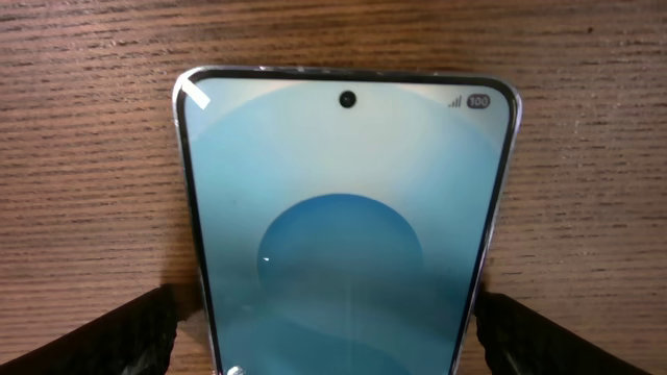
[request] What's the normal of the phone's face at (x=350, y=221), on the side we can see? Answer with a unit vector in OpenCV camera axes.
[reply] (0.02, 0.37, -0.93)
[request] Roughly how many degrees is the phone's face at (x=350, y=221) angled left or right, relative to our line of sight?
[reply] 4° right.
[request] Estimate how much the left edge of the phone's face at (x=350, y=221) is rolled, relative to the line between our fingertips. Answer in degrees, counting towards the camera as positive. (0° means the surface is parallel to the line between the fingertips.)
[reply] 1
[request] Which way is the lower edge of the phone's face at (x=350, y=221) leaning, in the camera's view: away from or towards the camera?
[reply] Away from the camera.
